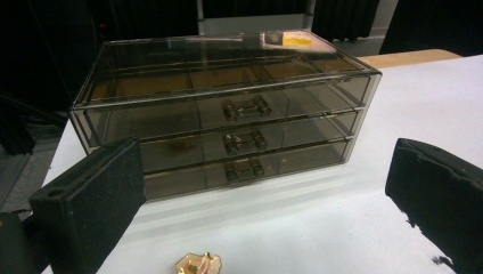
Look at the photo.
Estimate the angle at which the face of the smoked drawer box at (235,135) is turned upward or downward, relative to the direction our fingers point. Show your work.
Normal (right, down, forward): x=0.27, y=0.60, z=-0.75
Fingers: x=0.00, y=-0.30, z=0.95
Result: Down by 21 deg.
